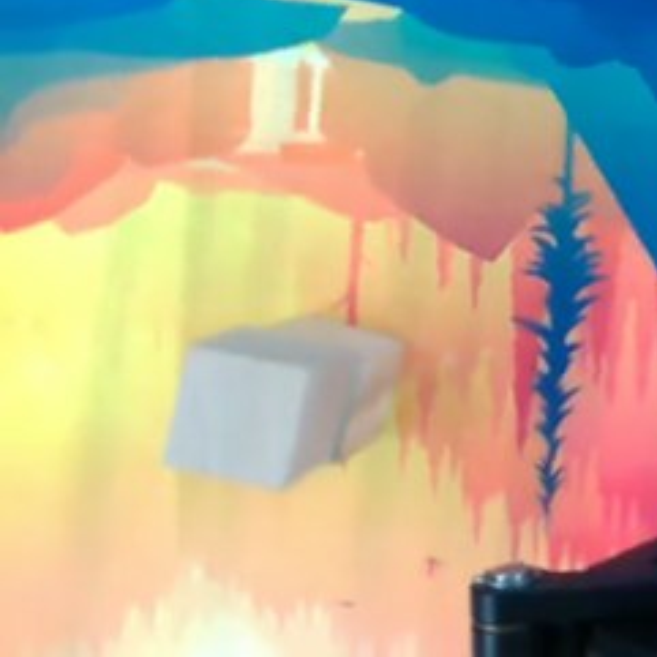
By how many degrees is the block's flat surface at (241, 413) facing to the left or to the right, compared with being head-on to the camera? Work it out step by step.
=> Normal (right, down, forward): (-0.40, 0.09, -0.91)
Result: left by 27 degrees
